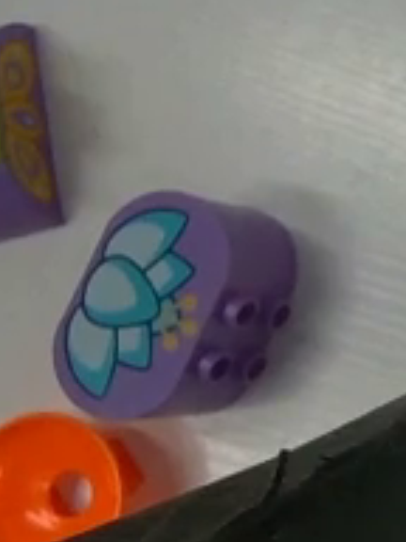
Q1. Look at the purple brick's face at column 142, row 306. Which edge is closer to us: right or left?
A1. right

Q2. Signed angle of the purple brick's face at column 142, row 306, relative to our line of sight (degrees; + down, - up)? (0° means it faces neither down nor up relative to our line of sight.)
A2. -3

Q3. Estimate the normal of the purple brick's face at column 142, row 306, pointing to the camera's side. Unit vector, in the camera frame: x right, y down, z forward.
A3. [-0.55, -0.08, -0.83]

